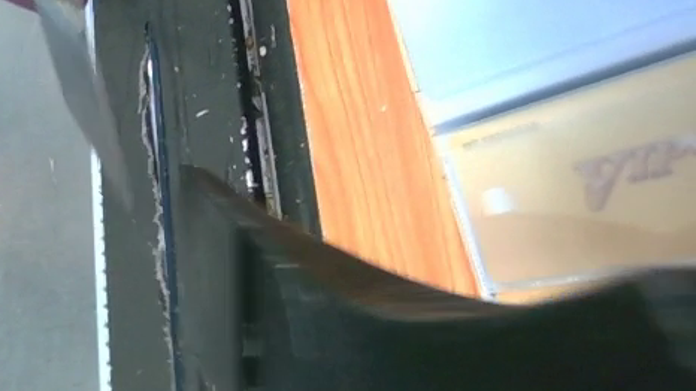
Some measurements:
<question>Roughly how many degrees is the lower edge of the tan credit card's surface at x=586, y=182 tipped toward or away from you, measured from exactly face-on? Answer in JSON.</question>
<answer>{"direction": "toward", "degrees": 6}</answer>
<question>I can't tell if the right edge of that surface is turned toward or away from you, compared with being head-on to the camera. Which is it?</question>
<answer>Toward</answer>
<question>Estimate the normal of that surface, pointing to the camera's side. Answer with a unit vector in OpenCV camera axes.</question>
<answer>x=-0.52, y=-0.08, z=-0.85</answer>
